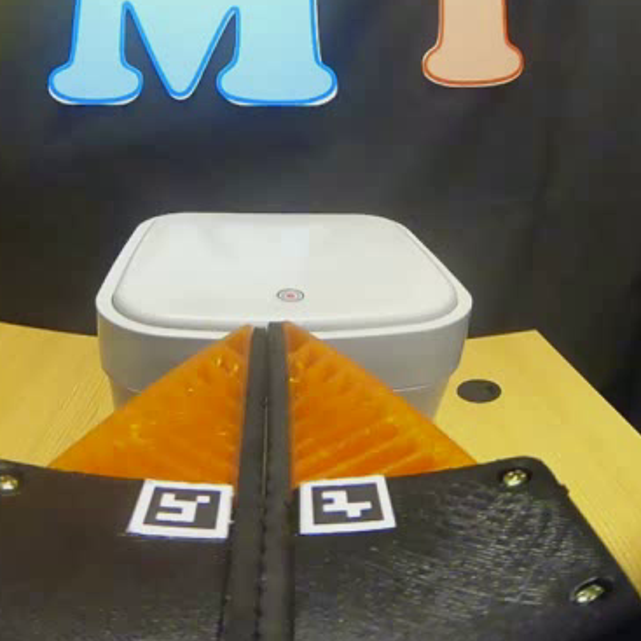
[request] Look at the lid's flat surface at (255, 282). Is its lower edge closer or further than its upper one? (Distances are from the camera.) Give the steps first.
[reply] Normal (right, down, forward): [0.03, -0.85, -0.53]
Result: closer
